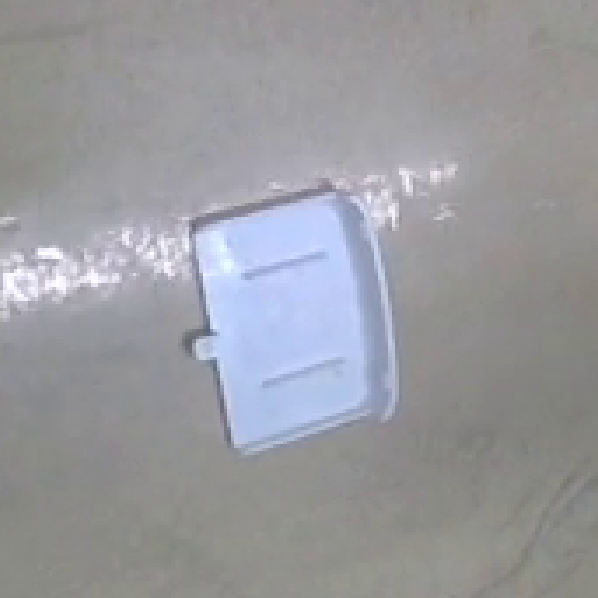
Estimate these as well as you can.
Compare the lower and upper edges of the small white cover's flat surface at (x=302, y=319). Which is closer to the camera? Upper
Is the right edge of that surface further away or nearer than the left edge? Further away
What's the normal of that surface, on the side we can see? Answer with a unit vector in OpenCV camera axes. (0.34, 0.25, -0.90)
